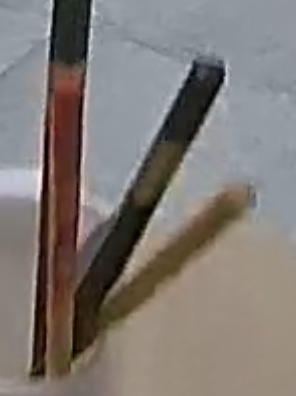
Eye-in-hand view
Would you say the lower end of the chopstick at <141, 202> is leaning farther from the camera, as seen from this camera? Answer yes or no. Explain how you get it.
Ends: lower <63, 342>; upper <215, 58>
Axis, upper to lower (right, down, forward): (-0.37, 0.71, 0.60)
Result: Yes.
